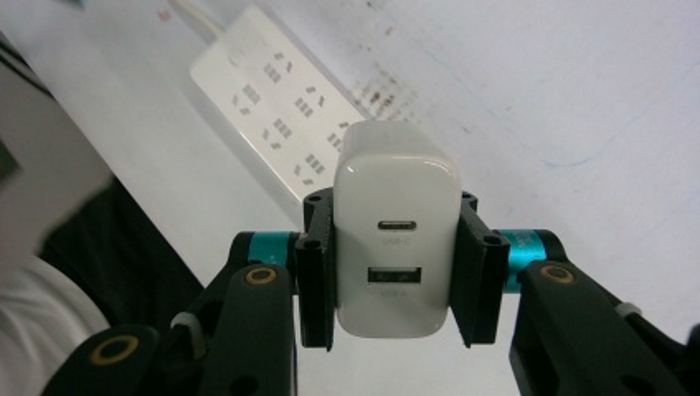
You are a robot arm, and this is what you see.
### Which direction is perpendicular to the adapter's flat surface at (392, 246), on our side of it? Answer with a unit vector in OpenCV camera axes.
[-0.02, 0.32, -0.95]

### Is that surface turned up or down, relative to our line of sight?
Down

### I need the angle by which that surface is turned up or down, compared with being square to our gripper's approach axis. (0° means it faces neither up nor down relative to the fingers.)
0 degrees

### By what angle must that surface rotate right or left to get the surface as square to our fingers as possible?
Turn it 1 degree right

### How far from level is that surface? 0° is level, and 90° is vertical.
22 degrees

